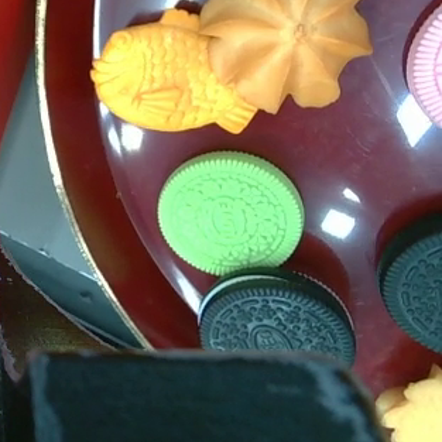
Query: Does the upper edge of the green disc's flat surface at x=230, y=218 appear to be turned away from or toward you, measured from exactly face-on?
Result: toward
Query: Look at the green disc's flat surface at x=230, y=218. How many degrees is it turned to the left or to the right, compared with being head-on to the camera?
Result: left by 6°
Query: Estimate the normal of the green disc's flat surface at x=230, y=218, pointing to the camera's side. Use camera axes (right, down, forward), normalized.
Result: (-0.11, 0.44, -0.89)
